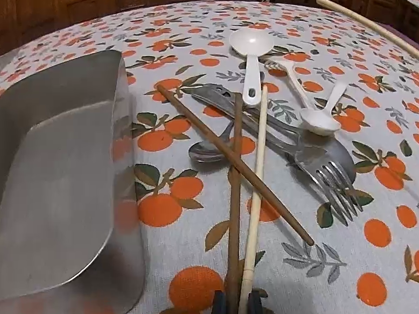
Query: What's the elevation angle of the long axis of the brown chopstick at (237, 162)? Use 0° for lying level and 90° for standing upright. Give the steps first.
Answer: Ends: upper (157, 85); lower (313, 244)
Axis, lower to upper (right, down, forward): x=-0.51, y=-0.56, z=0.65
Up: x=-0.02, y=-0.72, z=-0.69
Result: 2°
